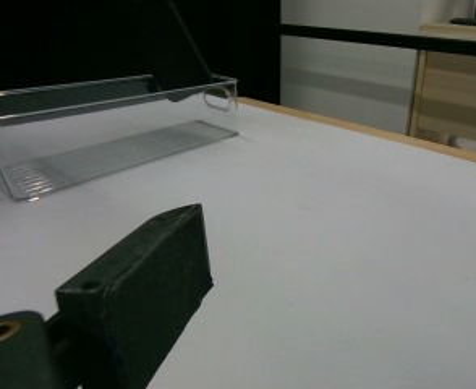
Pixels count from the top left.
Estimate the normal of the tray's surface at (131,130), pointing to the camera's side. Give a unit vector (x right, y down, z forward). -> [0.65, 0.42, -0.63]
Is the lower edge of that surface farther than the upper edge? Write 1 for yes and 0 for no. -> 1
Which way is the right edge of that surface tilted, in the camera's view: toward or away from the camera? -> away from the camera
